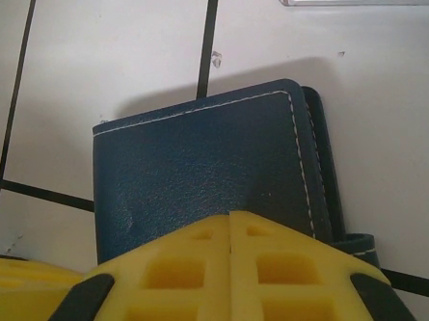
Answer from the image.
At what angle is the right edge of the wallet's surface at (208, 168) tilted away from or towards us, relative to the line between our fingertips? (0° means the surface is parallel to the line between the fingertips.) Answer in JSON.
{"direction": "towards", "degrees": 25}
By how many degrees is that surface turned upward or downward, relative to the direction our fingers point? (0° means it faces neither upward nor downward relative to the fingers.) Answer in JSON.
{"direction": "up", "degrees": 38}
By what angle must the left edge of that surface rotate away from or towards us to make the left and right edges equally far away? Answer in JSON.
{"turn": "towards", "degrees": 28}
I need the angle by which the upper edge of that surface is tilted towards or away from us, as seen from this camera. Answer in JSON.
{"direction": "none", "degrees": 0}
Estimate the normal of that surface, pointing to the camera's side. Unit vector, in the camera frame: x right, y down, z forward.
(-0.45, -0.02, -0.89)
